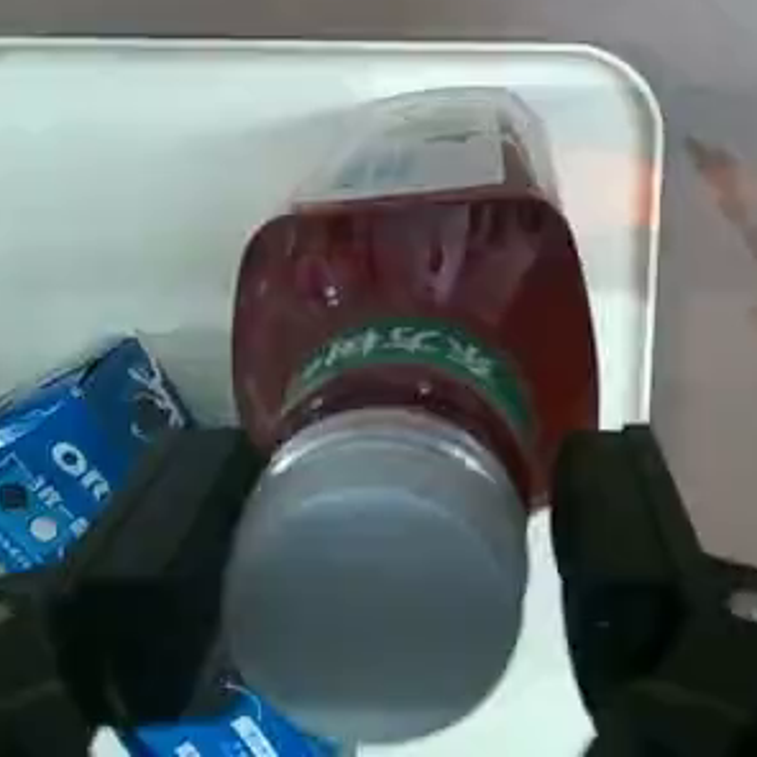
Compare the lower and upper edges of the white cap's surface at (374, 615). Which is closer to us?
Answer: The upper edge.
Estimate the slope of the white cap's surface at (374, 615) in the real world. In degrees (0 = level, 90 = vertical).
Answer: 3 degrees.
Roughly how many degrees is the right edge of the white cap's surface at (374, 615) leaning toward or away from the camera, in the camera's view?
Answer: 11 degrees toward the camera.
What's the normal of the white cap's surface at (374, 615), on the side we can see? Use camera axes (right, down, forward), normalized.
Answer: [-0.15, 0.42, -0.89]
